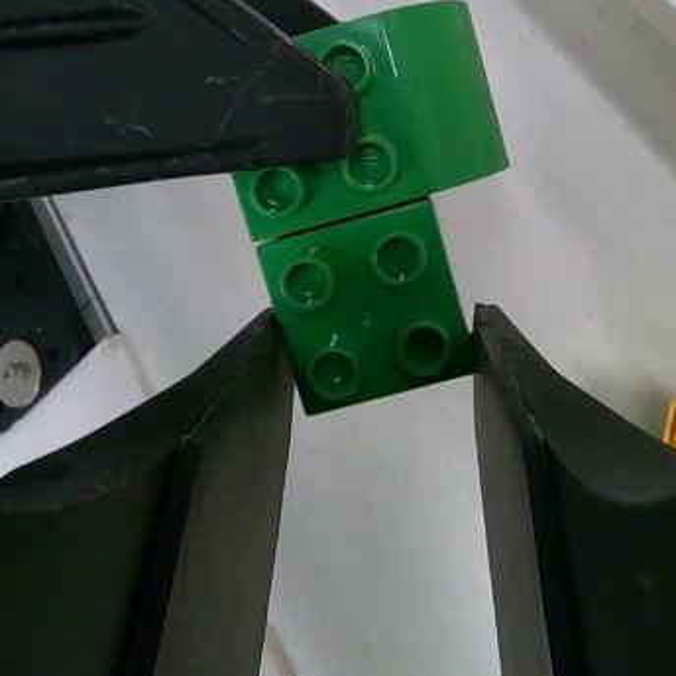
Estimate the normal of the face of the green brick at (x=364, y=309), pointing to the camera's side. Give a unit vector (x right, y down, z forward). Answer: x=-0.10, y=0.26, z=-0.96
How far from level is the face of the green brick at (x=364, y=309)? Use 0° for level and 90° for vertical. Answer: 28°
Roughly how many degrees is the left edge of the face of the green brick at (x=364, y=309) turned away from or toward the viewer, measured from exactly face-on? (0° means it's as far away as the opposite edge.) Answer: 4° away
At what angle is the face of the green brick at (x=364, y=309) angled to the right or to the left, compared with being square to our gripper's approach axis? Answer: 0°
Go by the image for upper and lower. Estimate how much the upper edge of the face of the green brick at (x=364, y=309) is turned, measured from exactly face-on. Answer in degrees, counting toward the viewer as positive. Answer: 13
